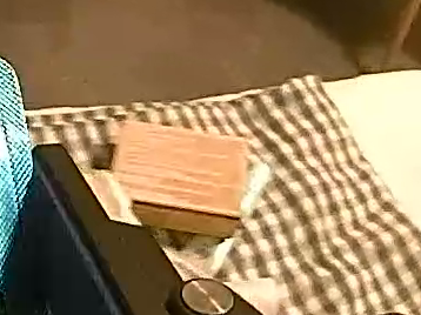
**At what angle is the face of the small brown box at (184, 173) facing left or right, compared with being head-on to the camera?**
13 degrees right

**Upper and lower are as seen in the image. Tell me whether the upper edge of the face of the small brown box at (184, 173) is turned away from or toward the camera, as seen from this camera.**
away

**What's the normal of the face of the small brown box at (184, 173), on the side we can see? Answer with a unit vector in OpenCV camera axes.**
(0.21, -0.59, -0.78)

